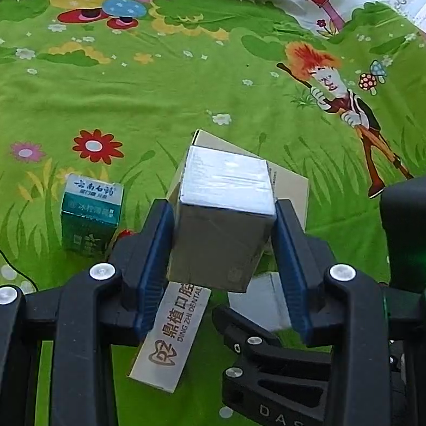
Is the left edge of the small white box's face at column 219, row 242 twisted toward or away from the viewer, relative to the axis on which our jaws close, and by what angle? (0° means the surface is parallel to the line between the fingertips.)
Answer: Away by 2 degrees
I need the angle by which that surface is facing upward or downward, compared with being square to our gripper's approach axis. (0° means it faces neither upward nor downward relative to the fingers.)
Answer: Down by 8 degrees
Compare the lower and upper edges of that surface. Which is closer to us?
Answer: Upper
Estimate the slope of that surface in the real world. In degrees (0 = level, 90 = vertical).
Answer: 66 degrees
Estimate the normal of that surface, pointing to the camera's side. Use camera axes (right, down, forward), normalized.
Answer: x=-0.04, y=0.62, z=-0.78
